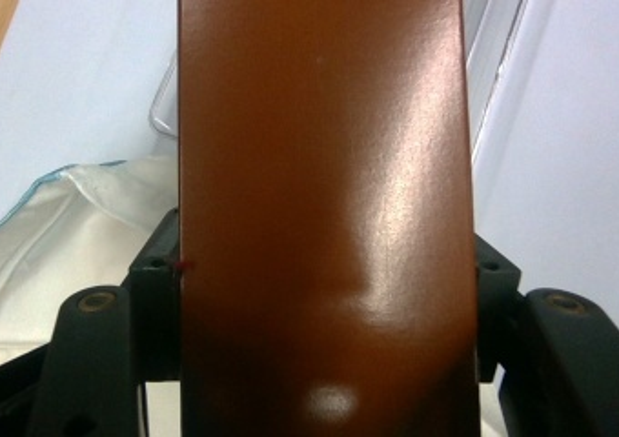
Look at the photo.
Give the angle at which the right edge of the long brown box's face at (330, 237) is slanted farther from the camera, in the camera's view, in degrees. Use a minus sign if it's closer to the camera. 7
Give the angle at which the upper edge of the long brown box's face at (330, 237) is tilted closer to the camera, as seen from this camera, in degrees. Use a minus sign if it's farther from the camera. 0
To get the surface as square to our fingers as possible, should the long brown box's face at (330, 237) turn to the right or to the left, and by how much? turn it to the right by 2 degrees
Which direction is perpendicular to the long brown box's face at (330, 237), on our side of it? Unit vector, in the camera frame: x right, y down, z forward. x=0.07, y=-0.05, z=-1.00
